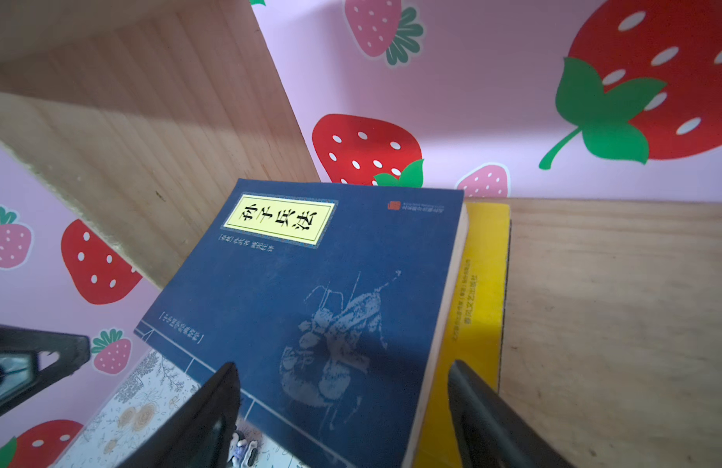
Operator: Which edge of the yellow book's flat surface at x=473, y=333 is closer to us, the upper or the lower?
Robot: lower
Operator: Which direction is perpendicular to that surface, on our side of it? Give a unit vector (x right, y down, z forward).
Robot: [-0.28, -0.67, -0.69]
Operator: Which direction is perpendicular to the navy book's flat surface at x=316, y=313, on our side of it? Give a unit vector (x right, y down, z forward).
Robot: [-0.30, -0.59, -0.75]
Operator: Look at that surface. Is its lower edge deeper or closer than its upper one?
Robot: closer
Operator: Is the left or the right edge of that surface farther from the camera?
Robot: left
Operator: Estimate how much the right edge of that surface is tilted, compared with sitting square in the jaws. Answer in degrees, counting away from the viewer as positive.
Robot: -21
